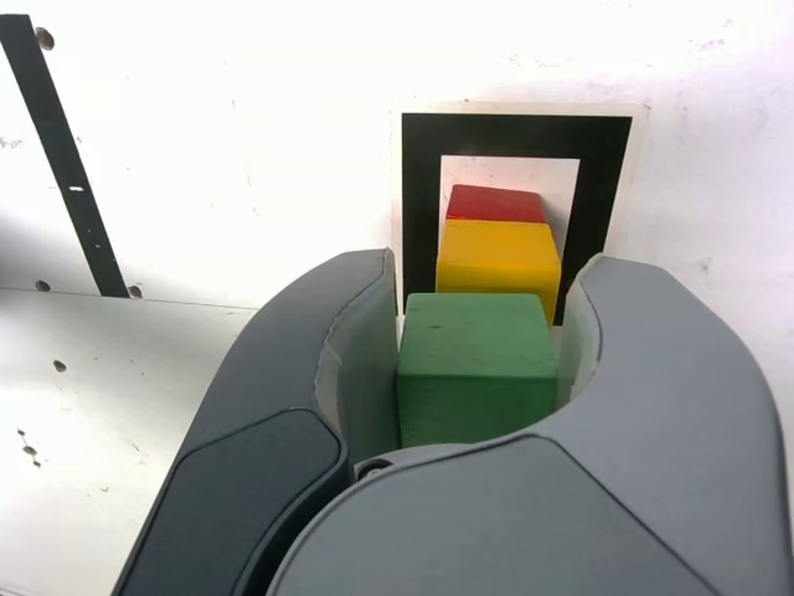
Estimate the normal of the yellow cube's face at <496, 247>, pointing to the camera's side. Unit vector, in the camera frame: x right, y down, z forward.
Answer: (-0.03, -0.85, -0.53)
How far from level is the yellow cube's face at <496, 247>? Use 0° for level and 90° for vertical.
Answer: 89°.
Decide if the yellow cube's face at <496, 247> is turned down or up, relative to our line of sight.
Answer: Up.
